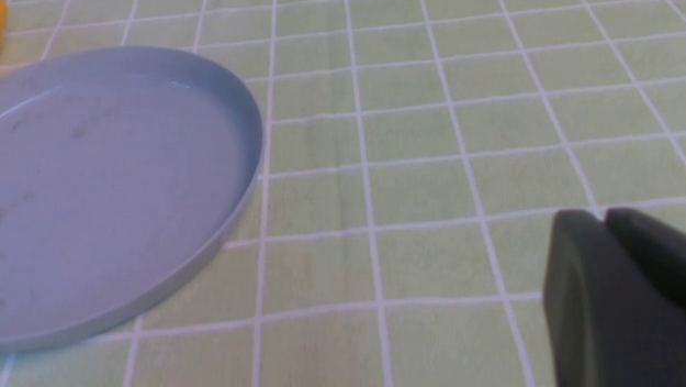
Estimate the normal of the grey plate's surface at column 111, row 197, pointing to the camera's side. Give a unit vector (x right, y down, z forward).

[-0.10, -0.67, -0.74]

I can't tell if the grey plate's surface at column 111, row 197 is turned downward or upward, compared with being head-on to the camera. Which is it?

up

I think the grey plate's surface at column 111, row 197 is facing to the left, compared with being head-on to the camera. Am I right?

yes

